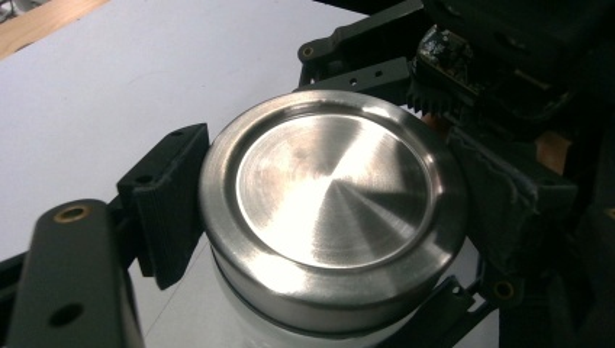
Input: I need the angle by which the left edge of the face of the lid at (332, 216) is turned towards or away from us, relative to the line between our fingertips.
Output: 1 deg towards us
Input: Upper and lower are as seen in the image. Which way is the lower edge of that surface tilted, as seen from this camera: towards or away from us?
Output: towards us
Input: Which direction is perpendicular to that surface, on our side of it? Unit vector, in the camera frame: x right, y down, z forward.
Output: x=0.01, y=-0.54, z=-0.84
